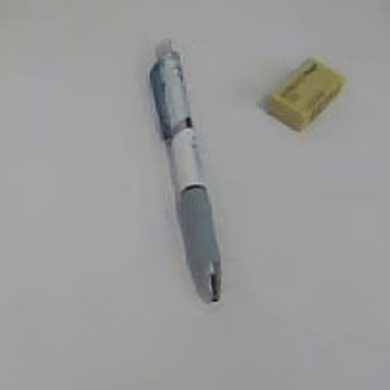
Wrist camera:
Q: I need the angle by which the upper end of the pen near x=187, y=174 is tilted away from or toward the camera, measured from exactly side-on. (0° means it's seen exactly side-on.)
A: 38 deg away from the camera
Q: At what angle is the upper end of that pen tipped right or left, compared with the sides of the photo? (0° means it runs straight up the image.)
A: 11 deg left
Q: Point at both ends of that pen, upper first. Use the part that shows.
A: x=161, y=43 and x=212, y=301
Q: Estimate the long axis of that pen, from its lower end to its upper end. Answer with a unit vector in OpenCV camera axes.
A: (-0.17, -0.79, 0.59)
